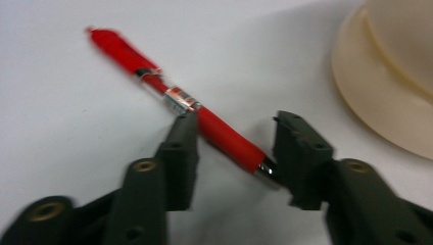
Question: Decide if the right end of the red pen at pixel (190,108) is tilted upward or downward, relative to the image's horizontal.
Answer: down

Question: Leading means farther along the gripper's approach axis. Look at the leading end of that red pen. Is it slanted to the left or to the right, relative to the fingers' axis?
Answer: left

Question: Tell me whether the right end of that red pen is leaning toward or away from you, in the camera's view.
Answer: toward

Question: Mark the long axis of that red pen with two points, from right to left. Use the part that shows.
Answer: (277,180) and (90,26)

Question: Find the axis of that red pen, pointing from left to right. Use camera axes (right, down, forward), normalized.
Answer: (0.74, 0.60, -0.30)

